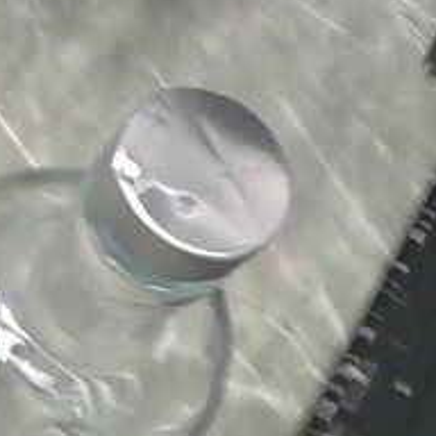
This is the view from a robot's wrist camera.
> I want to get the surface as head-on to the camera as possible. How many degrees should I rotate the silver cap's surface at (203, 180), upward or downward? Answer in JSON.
{"turn": "down", "degrees": 23}
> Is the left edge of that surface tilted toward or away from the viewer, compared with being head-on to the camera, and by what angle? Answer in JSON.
{"direction": "toward", "degrees": 23}
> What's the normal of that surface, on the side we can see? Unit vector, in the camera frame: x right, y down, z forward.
(0.38, -0.34, -0.86)
